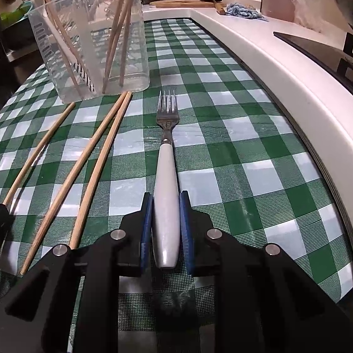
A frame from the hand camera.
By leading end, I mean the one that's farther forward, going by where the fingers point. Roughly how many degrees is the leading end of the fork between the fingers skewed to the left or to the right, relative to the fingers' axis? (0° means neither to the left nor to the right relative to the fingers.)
Right by 1 degree
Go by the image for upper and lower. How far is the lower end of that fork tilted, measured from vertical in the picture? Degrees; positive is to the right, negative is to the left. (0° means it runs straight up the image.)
0
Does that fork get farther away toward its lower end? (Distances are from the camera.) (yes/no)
No
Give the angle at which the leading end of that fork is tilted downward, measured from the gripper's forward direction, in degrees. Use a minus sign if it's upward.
-25
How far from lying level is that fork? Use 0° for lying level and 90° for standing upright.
9 degrees
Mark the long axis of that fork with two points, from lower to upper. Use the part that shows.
column 166, row 267 and column 167, row 90
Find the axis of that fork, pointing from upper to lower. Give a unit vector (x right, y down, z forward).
x=0.03, y=0.73, z=-0.68
